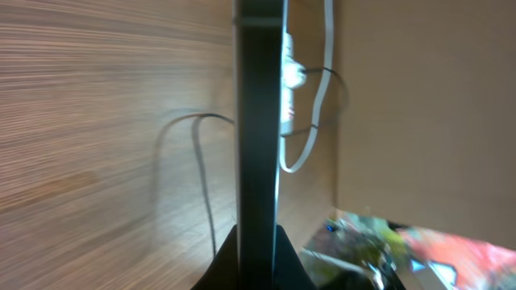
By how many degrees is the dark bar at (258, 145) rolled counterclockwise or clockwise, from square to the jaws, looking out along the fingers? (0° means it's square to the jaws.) counterclockwise by 1°
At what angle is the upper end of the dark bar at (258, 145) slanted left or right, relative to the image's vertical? 0°
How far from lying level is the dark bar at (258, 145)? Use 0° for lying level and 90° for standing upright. 5°
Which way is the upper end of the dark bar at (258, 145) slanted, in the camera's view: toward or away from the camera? toward the camera
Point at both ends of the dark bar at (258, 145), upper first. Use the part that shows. (258, 0) and (258, 289)
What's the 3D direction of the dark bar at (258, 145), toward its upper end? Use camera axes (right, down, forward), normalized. [0.00, -0.95, -0.33]
